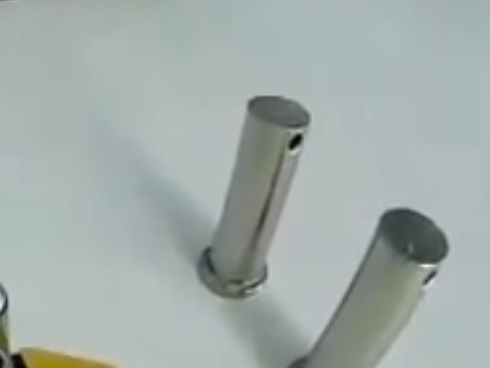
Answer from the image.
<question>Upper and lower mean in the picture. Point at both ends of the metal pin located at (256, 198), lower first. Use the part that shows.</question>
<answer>(222, 296) and (283, 98)</answer>
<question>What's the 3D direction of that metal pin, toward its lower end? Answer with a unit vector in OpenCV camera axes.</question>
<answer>[-0.23, 0.80, 0.55]</answer>
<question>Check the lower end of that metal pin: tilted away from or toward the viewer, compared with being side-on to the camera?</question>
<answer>away</answer>
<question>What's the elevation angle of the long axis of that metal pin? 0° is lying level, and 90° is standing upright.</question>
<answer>90 degrees</answer>
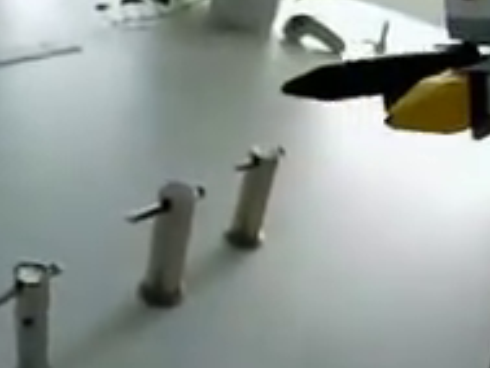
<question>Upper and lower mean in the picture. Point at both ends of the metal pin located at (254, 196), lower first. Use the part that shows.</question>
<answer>(242, 248) and (266, 143)</answer>
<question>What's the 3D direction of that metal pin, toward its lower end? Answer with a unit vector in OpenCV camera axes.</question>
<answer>[-0.19, 0.88, 0.44]</answer>
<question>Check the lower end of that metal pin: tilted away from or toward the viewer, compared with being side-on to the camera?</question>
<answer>away</answer>
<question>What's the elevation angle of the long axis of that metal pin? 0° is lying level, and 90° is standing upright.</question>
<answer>89 degrees</answer>
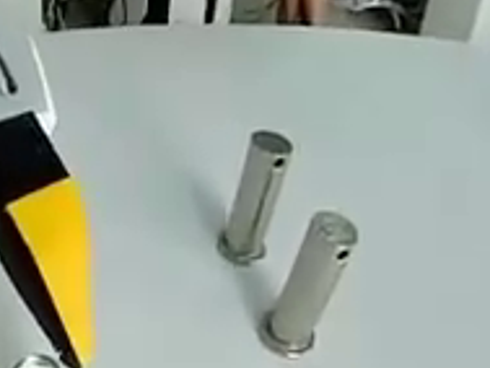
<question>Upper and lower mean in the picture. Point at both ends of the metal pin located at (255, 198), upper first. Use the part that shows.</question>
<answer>(273, 132) and (235, 263)</answer>
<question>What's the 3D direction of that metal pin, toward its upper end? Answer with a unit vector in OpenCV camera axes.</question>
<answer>[0.23, -0.81, -0.55]</answer>
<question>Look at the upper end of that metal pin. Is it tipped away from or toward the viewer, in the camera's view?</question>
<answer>toward</answer>
